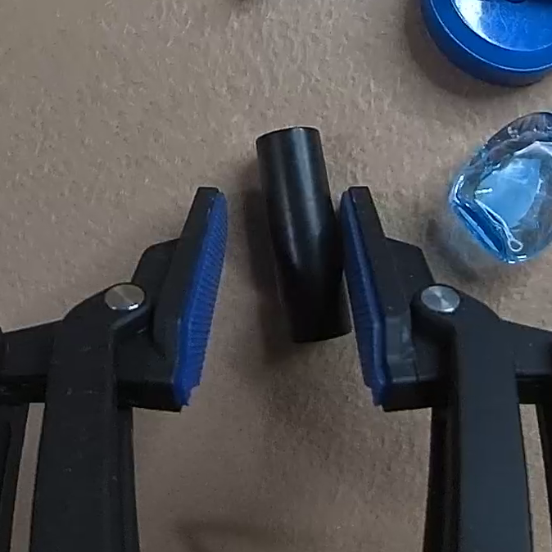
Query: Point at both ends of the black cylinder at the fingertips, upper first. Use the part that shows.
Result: (287,128) and (320,340)
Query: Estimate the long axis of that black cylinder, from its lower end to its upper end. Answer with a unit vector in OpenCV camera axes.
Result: [-0.15, -0.98, -0.12]
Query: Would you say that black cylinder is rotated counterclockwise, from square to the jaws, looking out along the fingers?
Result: Yep
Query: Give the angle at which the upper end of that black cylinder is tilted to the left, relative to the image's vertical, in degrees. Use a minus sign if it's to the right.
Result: 9
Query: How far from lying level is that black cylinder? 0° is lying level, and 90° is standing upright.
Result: 4 degrees
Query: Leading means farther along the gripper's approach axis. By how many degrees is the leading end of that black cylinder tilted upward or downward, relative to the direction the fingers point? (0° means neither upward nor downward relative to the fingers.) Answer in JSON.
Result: {"direction": "up", "degrees": 59}
